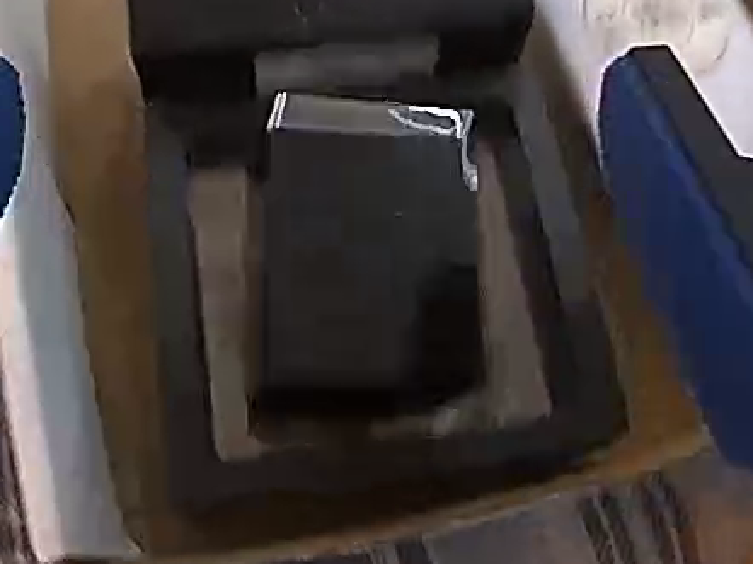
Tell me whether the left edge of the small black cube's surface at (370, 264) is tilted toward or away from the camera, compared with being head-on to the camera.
Toward
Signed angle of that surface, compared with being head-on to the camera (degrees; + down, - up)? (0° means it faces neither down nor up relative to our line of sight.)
-18
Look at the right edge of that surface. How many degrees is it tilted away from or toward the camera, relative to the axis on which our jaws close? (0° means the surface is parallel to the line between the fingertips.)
5 degrees away
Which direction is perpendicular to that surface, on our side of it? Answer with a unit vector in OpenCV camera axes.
(0.14, -0.29, -0.95)
